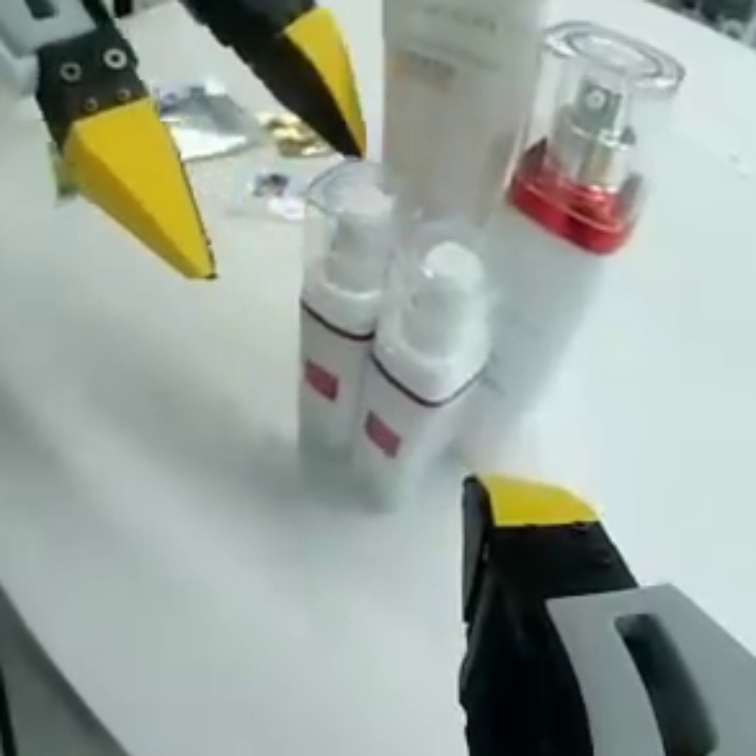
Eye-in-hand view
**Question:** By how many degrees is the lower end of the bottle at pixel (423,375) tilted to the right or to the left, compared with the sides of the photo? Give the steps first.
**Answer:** Ends: lower (377,505); upper (459,242)
Result: 17° left.

